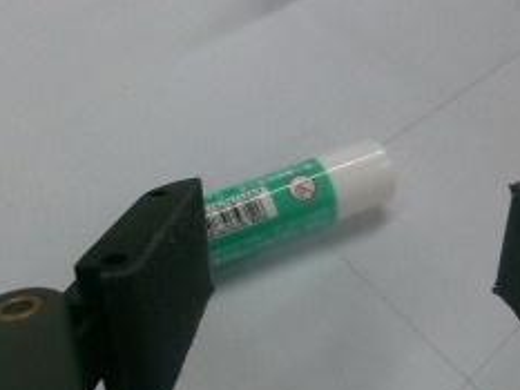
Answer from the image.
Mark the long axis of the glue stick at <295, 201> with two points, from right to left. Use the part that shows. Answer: <391, 167> and <199, 235>
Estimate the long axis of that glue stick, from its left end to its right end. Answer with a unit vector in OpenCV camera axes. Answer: x=0.92, y=-0.32, z=0.21
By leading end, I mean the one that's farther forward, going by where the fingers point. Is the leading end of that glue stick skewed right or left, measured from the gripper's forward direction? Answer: right
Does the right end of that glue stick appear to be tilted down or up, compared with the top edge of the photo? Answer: up
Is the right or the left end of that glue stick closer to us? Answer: left
